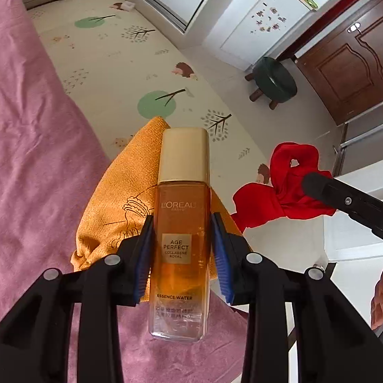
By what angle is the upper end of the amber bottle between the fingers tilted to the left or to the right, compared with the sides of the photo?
2 deg right
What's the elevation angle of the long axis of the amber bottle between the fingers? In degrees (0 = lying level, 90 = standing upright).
3 deg
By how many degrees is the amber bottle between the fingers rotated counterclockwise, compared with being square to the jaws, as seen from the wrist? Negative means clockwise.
-2
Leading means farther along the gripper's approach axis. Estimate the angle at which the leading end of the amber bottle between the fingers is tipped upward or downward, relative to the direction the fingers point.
56 deg up
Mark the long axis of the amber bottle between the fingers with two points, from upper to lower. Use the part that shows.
(184,127) and (177,340)
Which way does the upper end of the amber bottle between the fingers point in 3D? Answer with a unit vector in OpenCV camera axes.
(0.02, -0.98, 0.21)
